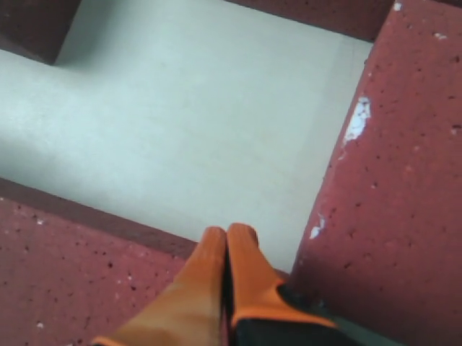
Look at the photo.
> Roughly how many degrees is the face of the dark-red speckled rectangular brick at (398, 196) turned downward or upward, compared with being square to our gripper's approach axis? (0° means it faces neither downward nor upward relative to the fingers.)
30 degrees up
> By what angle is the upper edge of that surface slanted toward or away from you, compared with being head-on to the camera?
4 degrees away
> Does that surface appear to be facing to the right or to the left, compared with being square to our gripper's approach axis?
left
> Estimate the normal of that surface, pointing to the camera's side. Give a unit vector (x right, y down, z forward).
x=-0.11, y=-0.13, z=-0.99
